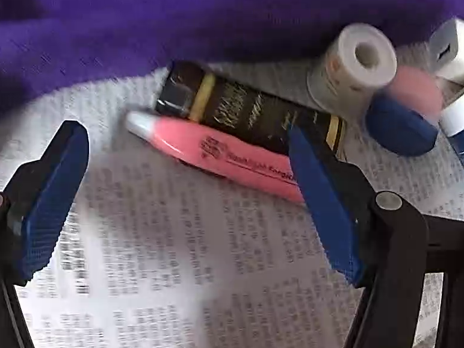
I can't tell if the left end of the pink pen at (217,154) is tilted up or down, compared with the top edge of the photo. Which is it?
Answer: up
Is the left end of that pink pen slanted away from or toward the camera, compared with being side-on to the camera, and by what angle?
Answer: 2 degrees toward
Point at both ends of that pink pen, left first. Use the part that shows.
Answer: (125,117) and (309,186)
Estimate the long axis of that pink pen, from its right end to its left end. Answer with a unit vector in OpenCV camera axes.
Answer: [-0.93, -0.35, -0.09]
